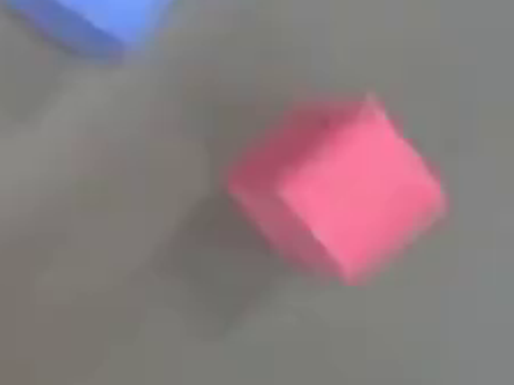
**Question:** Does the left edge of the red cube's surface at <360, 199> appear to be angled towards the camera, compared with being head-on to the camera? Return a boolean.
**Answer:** True

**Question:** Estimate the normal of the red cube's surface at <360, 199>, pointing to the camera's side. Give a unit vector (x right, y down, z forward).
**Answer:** [0.47, 0.09, -0.88]

